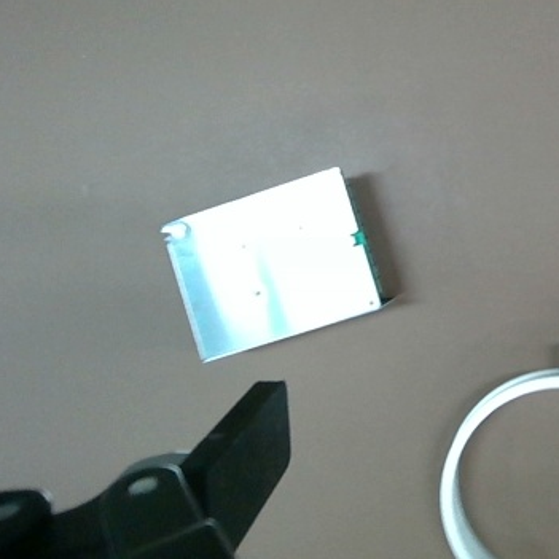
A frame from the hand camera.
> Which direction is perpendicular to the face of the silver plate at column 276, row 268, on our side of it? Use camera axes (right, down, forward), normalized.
[-0.41, 0.14, -0.90]
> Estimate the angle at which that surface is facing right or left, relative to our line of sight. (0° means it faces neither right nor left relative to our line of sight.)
25 degrees left
